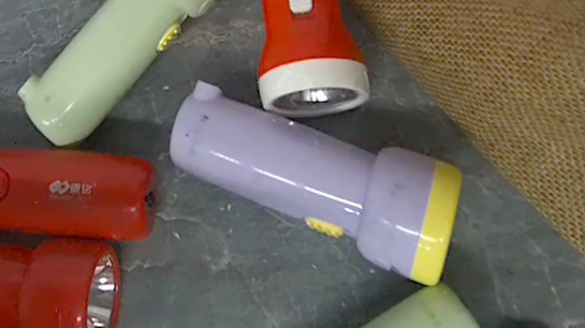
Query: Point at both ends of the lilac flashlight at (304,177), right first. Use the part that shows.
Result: (449,243) and (175,118)
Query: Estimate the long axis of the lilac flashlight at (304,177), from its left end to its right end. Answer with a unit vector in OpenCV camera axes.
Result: x=0.91, y=0.36, z=-0.19
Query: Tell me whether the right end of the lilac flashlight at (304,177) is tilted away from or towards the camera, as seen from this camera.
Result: Towards.
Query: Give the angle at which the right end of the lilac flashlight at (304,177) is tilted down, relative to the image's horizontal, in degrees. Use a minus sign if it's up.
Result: 25
